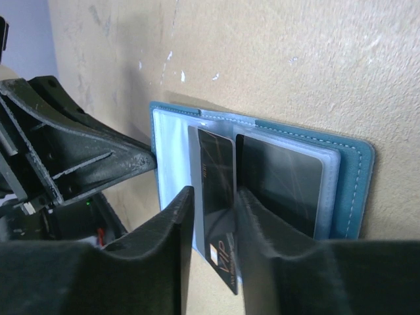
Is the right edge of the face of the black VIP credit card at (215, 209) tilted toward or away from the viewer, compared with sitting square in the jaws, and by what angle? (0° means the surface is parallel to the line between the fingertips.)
54° toward.
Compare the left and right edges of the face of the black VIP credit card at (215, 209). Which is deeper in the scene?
Left.
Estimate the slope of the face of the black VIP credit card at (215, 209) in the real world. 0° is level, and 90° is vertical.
3°.
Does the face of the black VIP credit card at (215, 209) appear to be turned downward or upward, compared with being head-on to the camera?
Down.
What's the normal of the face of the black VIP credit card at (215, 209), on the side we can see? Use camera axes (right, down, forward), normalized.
[-0.83, 0.15, -0.54]
